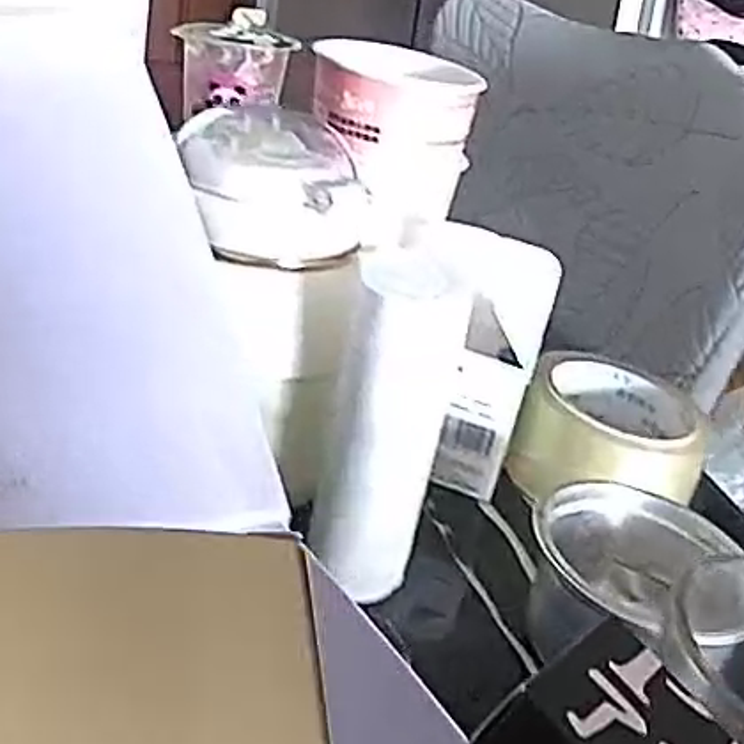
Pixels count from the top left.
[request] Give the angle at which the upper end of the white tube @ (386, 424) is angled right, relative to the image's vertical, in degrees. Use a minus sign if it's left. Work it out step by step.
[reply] Ends: upper (427, 250); lower (341, 597)
Result: 14
